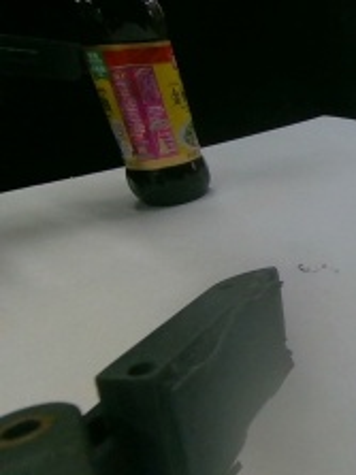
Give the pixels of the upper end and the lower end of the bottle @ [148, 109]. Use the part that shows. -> [107, 0] and [182, 202]
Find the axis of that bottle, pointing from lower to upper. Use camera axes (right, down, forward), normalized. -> [-0.29, -0.88, -0.39]
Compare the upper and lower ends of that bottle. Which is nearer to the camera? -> The upper end
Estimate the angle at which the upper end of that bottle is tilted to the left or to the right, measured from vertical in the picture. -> 20 deg to the left
